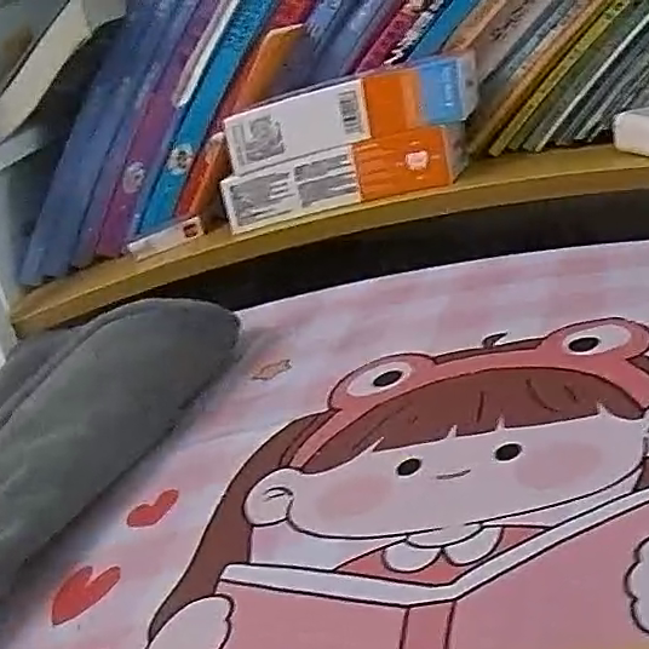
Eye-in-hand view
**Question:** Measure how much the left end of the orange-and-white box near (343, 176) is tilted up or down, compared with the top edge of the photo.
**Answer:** 13° down

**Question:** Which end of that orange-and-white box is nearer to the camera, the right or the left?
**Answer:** right

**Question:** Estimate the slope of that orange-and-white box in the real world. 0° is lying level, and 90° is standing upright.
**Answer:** 1°

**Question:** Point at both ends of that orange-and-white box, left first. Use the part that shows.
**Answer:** (224, 208) and (464, 152)

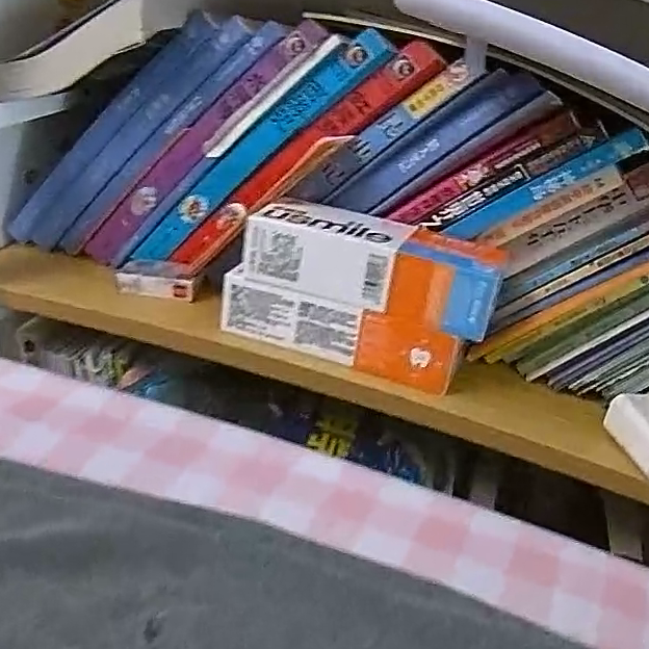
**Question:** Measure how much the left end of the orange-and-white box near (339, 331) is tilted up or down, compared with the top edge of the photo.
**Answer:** 18° up

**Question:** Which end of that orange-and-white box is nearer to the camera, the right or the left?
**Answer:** right

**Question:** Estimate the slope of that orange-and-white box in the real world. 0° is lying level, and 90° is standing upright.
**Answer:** 2°

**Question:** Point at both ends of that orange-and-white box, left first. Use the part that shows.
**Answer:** (219, 295) and (457, 371)

